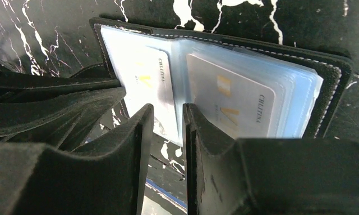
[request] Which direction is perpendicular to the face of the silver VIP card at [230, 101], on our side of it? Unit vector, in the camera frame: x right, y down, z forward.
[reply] [-0.67, 0.52, -0.53]
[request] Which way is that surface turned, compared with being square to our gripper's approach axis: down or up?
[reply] Up.
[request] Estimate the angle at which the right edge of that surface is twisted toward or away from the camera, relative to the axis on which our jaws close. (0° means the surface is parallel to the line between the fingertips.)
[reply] Toward by 43°.
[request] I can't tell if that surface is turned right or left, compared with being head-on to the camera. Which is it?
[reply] Left.
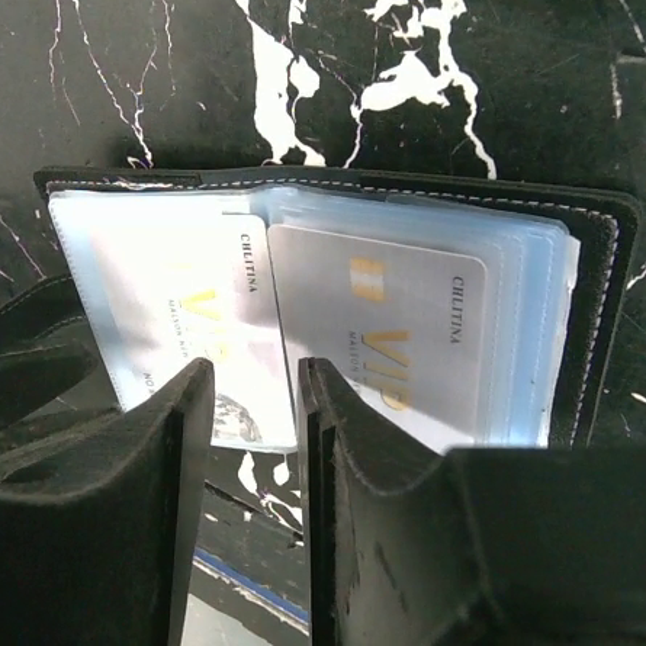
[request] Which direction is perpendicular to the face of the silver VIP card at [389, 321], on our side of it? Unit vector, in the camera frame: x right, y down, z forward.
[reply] [-0.49, 0.53, -0.69]
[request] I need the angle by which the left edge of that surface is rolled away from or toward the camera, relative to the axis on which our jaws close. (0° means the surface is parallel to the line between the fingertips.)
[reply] Away by 34°.
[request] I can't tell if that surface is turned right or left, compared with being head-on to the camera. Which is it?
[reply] Left.
